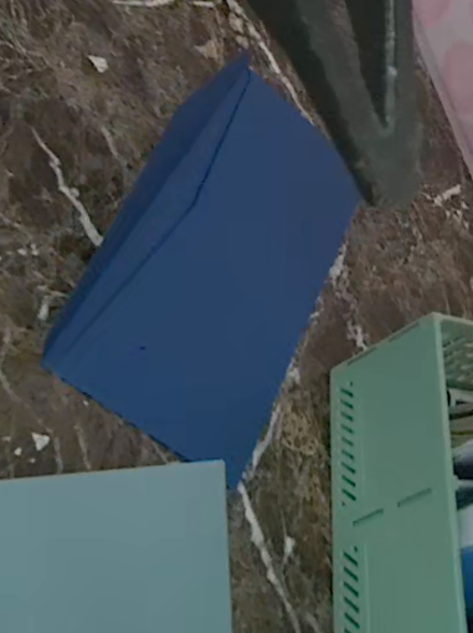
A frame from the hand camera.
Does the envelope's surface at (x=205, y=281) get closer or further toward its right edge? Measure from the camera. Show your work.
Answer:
Normal (right, down, forward): x=0.54, y=-0.32, z=-0.78
Result: further
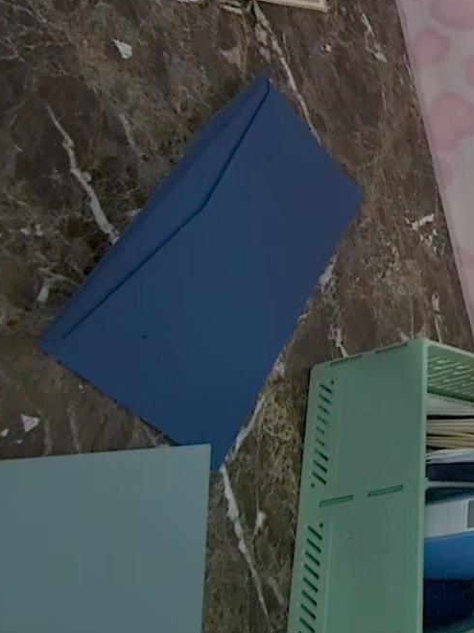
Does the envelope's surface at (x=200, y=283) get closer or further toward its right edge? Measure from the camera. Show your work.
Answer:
Normal (right, down, forward): x=0.66, y=-0.17, z=-0.73
Result: further
